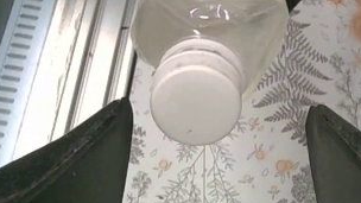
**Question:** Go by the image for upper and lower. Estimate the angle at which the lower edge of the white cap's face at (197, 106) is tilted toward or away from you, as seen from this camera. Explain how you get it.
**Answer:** Normal (right, down, forward): (-0.04, 0.41, -0.91)
Result: away by 25°

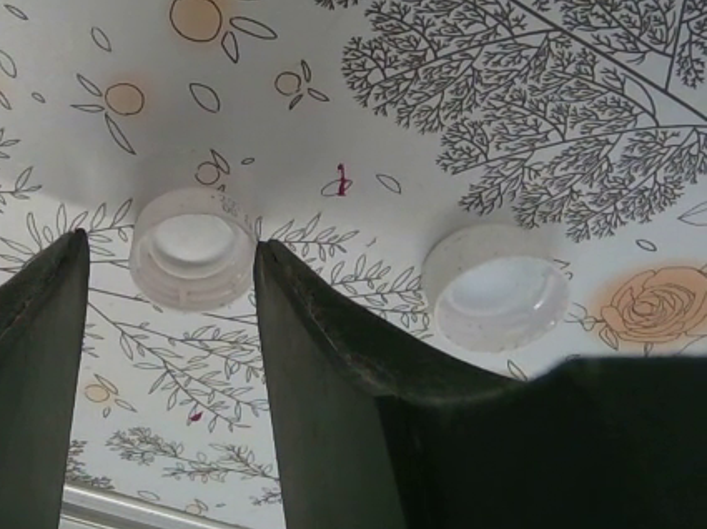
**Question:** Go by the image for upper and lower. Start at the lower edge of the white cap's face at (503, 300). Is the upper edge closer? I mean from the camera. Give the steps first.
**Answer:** Normal (right, down, forward): (0.25, 0.65, -0.72)
Result: yes

